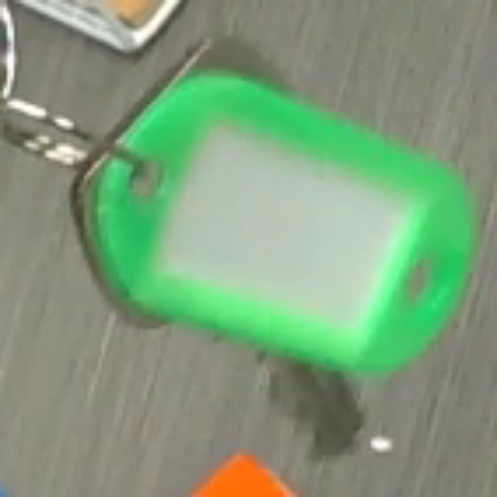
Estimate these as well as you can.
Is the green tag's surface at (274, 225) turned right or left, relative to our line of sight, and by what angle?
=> right by 37°
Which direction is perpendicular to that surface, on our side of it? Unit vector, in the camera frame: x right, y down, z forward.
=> (0.56, 0.32, -0.76)
